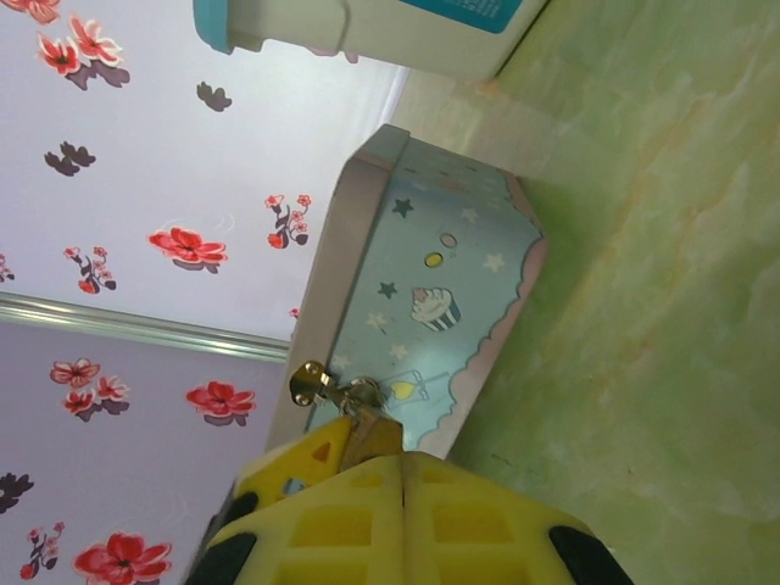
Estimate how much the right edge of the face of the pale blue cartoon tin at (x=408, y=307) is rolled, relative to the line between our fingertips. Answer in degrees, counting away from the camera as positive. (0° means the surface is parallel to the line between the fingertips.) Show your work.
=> Normal (right, down, forward): x=0.03, y=0.48, z=-0.88
Line between the fingertips: x=1.00, y=-0.03, z=-0.02
Result: 2
